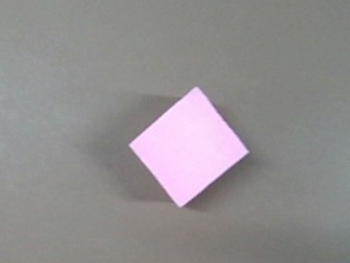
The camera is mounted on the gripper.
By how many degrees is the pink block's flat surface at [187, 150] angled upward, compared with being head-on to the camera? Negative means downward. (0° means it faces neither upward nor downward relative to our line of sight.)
3
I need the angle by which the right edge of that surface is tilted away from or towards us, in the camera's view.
away by 4 degrees
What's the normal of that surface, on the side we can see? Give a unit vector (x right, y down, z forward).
(0.05, -0.09, -0.99)
